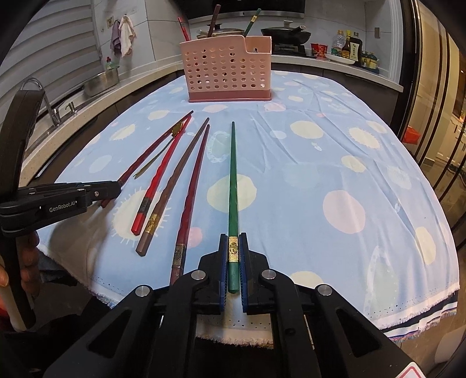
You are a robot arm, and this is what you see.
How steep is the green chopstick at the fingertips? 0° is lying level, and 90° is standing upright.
3°
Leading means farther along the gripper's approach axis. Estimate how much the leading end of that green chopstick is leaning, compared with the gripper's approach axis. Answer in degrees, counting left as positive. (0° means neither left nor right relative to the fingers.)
0
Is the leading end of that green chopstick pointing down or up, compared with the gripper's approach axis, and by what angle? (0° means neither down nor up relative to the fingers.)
Up by 31°
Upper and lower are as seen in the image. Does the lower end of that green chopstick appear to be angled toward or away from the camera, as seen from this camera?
Toward
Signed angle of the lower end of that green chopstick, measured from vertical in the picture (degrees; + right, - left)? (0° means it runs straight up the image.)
0
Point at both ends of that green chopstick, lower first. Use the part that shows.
(233, 293) and (233, 121)
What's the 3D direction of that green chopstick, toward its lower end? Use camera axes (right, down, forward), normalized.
(0.00, 0.69, -0.72)
